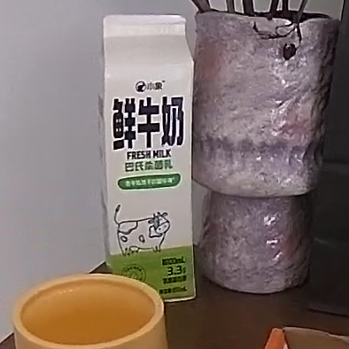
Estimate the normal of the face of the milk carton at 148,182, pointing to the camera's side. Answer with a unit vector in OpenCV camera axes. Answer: [0.19, 0.25, -0.95]
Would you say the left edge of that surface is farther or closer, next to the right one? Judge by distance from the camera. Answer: Closer
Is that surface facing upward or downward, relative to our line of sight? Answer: Downward
